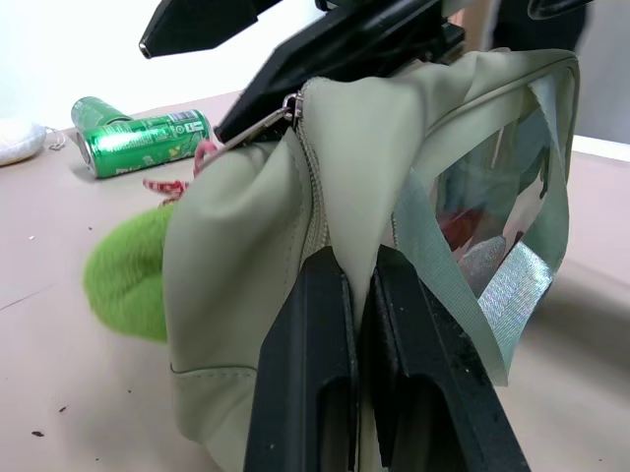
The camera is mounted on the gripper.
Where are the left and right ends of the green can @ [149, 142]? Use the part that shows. [84, 159] and [209, 127]
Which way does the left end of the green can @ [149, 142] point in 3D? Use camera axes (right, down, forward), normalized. (-0.73, 0.38, -0.56)
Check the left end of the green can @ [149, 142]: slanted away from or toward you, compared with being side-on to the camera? toward
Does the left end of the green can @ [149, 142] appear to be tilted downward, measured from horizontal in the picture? yes
